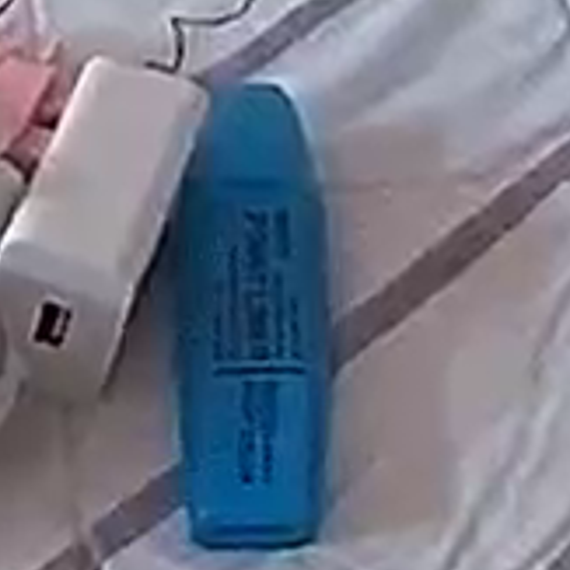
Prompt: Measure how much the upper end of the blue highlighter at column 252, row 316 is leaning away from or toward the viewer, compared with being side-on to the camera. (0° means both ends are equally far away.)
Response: 38° away.

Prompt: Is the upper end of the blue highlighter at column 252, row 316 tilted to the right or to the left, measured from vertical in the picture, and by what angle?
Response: 2° left.

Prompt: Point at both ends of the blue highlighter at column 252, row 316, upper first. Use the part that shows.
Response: column 244, row 81 and column 256, row 548

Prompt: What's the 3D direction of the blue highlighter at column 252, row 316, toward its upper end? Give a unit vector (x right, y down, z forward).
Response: [-0.05, -0.78, 0.62]

